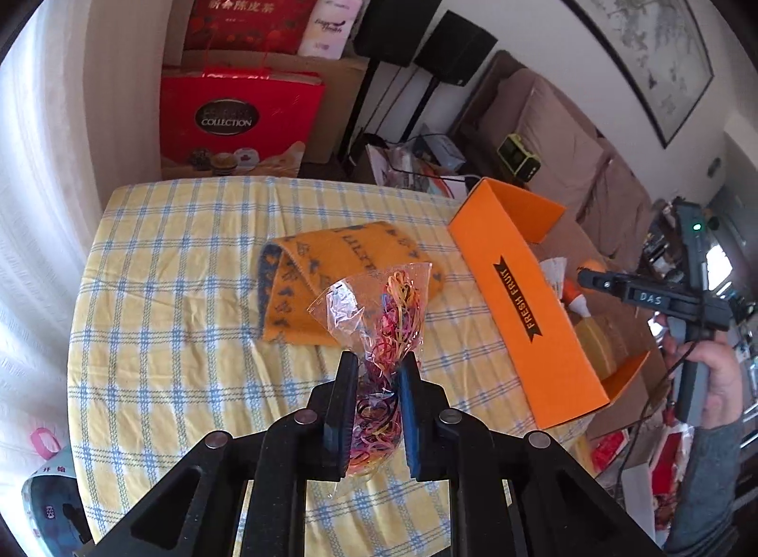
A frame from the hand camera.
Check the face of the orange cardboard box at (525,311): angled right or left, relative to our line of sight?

Left.

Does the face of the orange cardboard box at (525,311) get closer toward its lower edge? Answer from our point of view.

No.

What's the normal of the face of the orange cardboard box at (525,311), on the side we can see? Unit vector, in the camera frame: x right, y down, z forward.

[-0.92, 0.07, -0.38]

